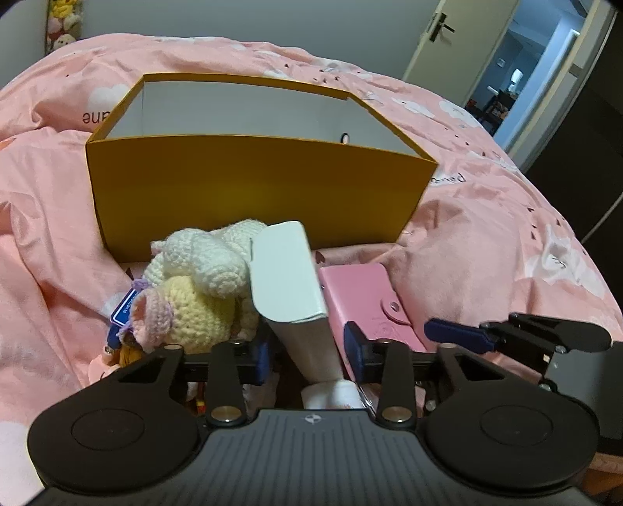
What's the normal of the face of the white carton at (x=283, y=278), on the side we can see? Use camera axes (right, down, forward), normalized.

[-0.07, -0.69, -0.72]

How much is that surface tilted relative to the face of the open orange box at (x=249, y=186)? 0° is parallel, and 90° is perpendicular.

90°

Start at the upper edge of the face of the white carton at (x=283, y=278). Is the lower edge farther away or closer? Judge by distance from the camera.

closer

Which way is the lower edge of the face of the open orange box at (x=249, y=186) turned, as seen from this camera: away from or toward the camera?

away

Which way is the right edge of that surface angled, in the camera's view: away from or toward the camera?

away

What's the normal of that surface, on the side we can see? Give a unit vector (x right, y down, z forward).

[0.29, 0.68, -0.68]

